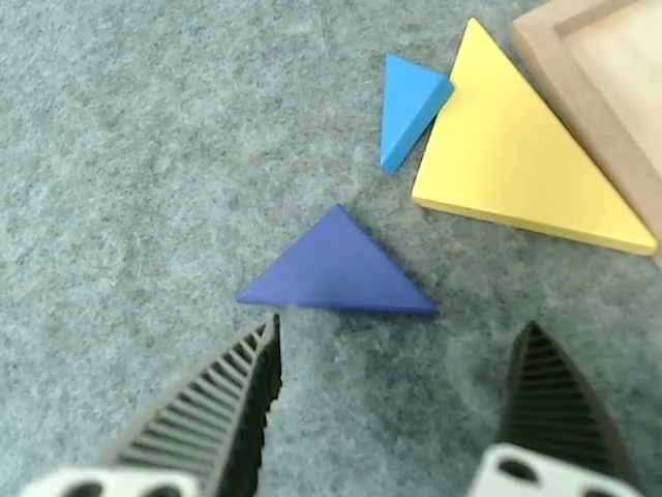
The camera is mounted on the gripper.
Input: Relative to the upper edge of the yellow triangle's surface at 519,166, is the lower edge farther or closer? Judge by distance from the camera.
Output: Closer.
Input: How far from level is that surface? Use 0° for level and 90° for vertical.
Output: 2 degrees.
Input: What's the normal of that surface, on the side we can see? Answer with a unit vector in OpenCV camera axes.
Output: x=-0.29, y=-0.25, z=-0.92
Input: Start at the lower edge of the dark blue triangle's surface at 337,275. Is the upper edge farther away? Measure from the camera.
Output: Yep.
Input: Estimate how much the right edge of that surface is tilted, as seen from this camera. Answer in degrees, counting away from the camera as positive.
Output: -18
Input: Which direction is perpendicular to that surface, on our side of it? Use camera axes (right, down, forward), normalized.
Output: x=-0.31, y=-0.23, z=-0.92
